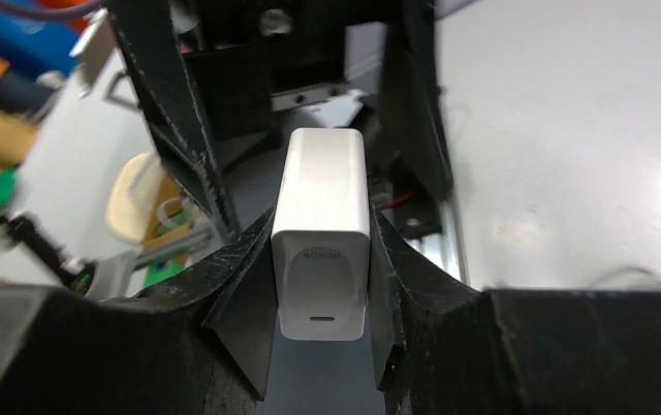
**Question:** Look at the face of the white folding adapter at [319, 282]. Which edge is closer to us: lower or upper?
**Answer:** upper

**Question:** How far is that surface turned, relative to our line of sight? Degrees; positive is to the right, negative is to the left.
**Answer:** -2

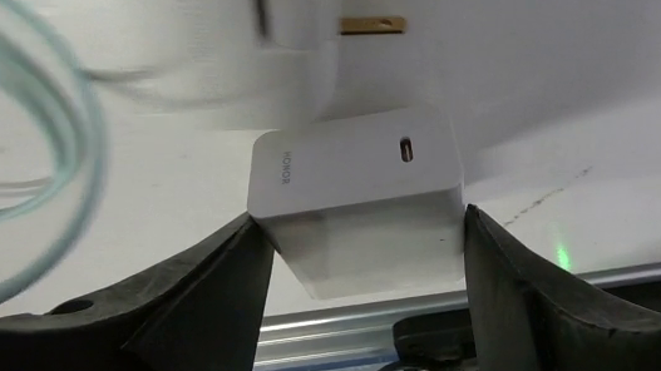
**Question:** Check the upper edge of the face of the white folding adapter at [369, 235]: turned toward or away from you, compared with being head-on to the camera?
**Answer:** toward

